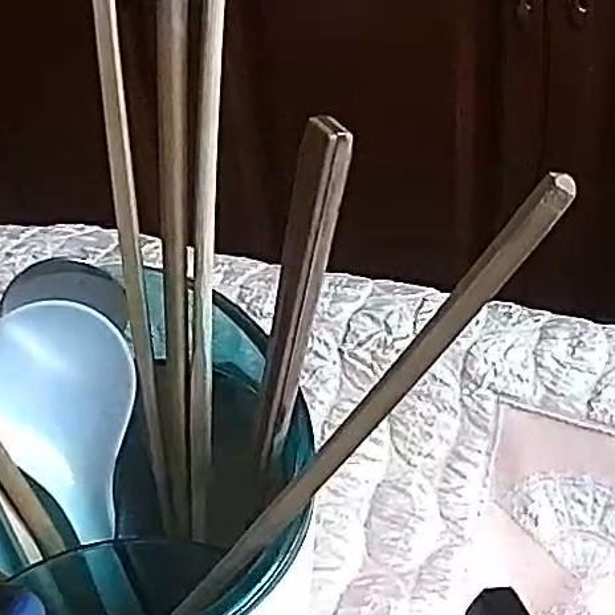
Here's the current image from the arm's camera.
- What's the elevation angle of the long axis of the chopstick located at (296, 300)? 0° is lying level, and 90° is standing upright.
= 75°
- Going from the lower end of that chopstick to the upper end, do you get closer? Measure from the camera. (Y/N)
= Y
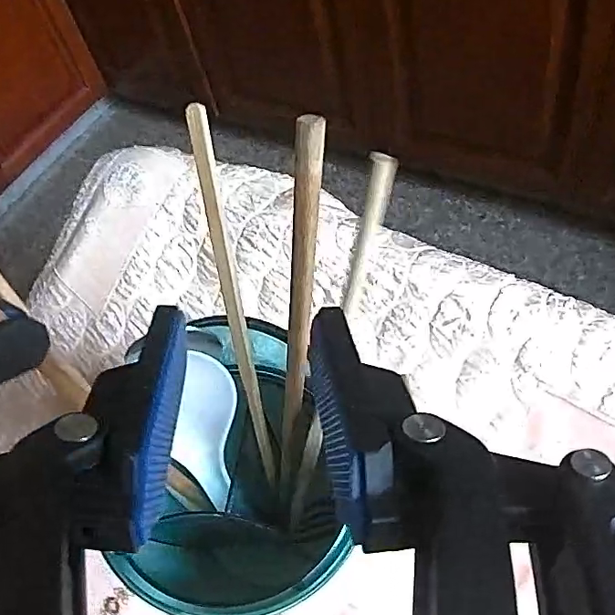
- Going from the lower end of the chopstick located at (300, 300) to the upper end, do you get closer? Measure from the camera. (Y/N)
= Y
